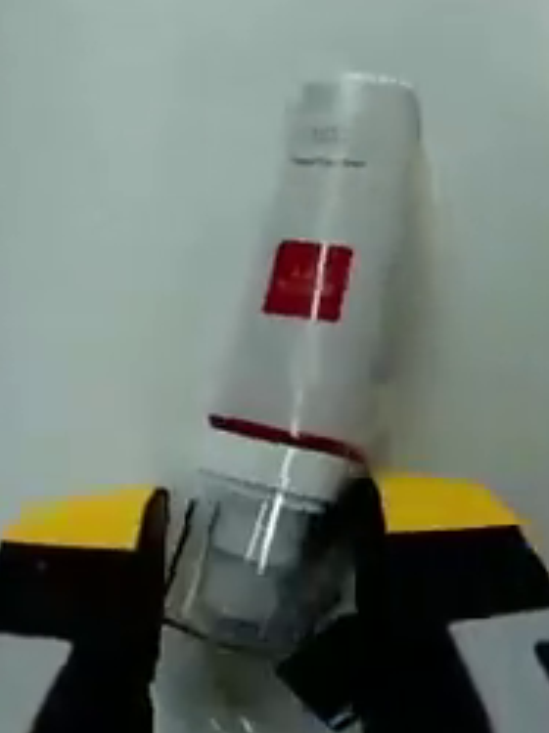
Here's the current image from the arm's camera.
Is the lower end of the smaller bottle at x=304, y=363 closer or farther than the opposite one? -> closer
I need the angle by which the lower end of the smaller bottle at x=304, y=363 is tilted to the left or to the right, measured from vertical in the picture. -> left by 14 deg
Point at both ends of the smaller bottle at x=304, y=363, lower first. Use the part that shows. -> x=224, y=644 and x=366, y=74
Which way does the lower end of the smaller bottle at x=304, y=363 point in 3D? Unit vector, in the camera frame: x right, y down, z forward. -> x=-0.24, y=0.94, z=-0.22
